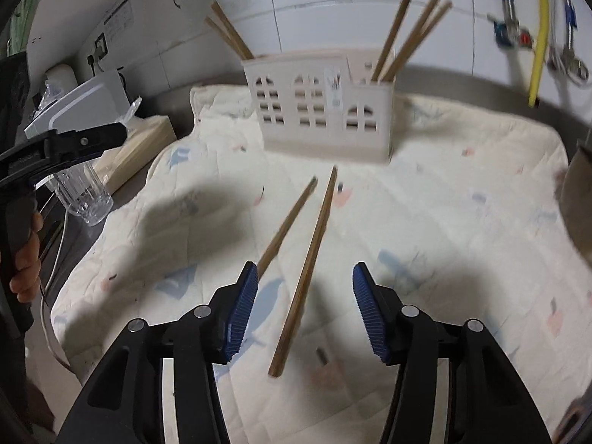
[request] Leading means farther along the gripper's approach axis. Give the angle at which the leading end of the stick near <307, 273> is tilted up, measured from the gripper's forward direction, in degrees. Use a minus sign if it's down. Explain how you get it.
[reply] Ends: upper <336, 166>; lower <274, 377>
Axis, lower to upper (right, down, forward): x=0.28, y=-0.73, z=0.63
Fingers: x=0.03, y=-0.31, z=0.95
Result: 31
